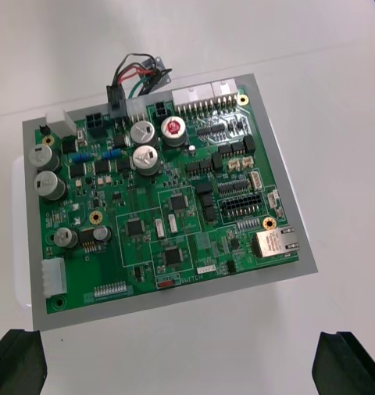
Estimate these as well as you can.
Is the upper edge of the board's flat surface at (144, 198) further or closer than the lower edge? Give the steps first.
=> Normal (right, down, forward): [-0.05, -0.27, -0.96]
Result: Further
